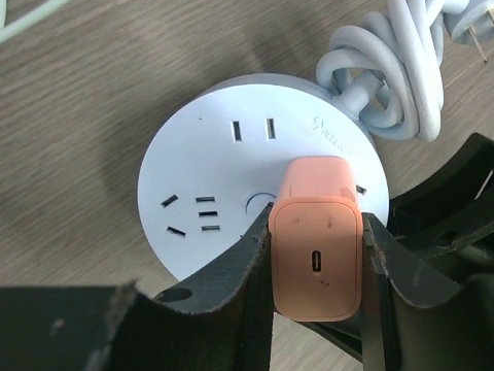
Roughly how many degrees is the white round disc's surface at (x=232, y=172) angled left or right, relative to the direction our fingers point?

Right by 3°

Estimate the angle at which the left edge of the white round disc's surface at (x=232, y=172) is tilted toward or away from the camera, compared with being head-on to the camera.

Away by 10°

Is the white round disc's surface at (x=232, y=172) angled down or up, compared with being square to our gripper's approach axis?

Up

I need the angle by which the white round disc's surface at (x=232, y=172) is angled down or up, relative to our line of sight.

Down by 18°

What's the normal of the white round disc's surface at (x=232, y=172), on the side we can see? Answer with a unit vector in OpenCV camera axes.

[-0.13, 0.33, -0.93]

